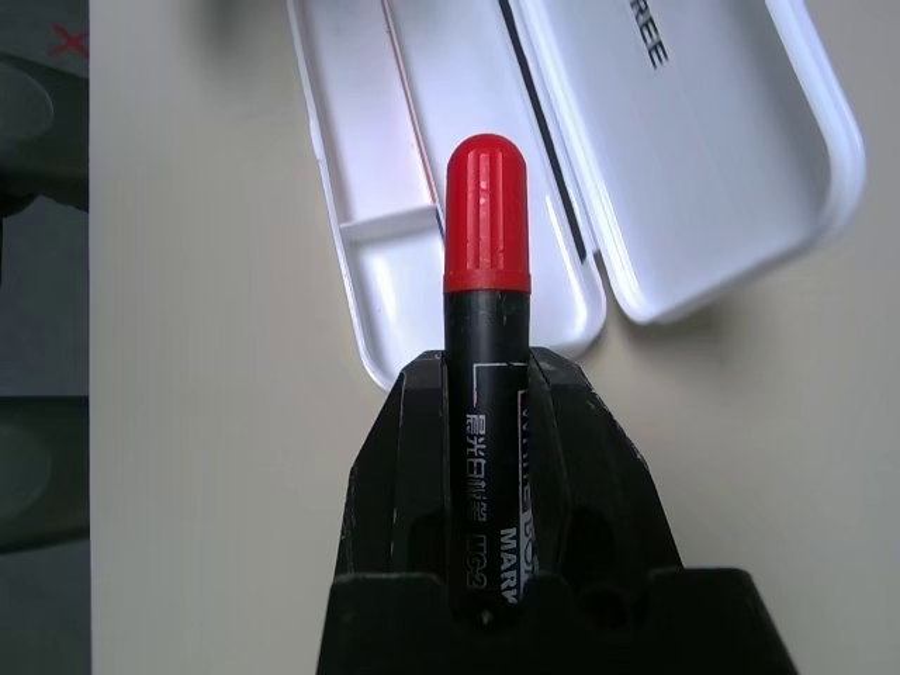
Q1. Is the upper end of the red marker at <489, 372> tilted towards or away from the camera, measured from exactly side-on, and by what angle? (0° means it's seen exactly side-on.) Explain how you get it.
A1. Ends: upper <488, 135>; lower <489, 622>
Axis, lower to upper (right, down, forward): x=0.01, y=-0.99, z=0.13
Result: away by 5 deg

